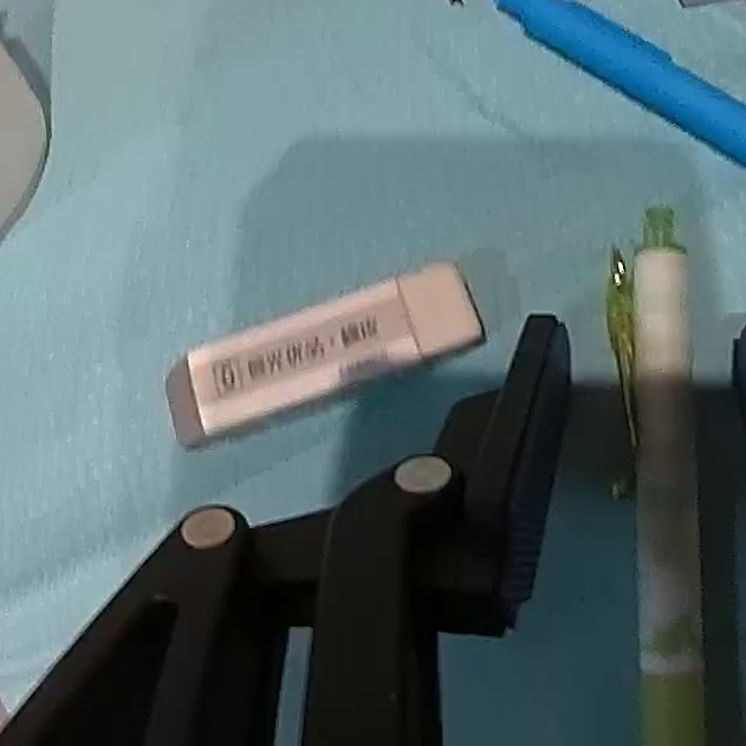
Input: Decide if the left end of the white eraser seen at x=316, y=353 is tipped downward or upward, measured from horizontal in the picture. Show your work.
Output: Ends: left x=166, y=410; right x=468, y=294
Result: down
